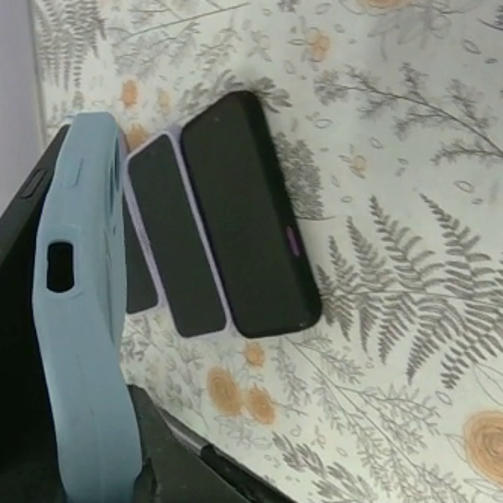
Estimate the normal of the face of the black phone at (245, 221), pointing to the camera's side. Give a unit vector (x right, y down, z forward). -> x=-0.72, y=0.21, z=-0.66
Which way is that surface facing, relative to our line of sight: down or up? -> down
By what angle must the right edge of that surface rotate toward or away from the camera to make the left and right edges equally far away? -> turn it away from the camera by 48°
